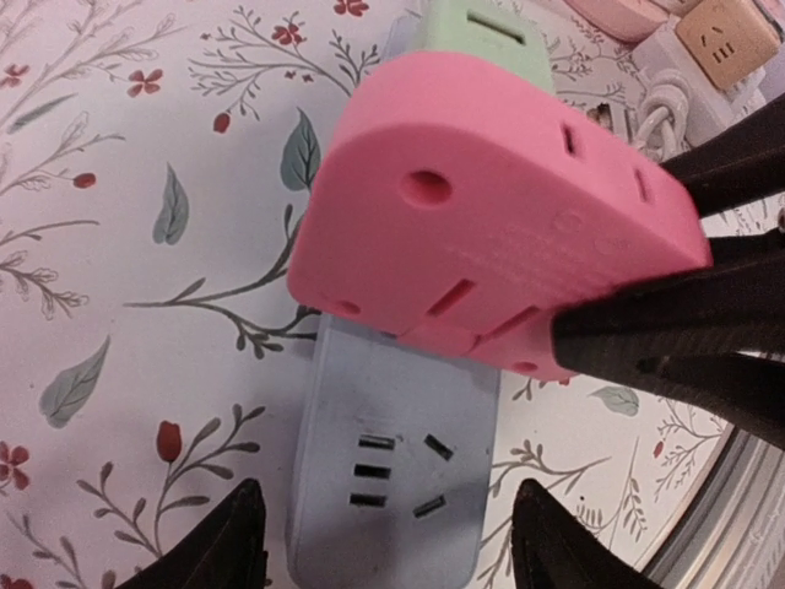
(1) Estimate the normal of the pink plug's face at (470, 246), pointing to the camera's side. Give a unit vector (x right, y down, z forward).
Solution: (-0.17, 0.85, -0.49)
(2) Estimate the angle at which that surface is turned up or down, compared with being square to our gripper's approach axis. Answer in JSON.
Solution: {"direction": "down", "degrees": 35}
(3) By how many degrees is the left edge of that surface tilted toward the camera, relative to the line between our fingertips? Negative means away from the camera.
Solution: -10
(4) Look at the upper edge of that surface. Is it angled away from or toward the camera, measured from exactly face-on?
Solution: Toward.
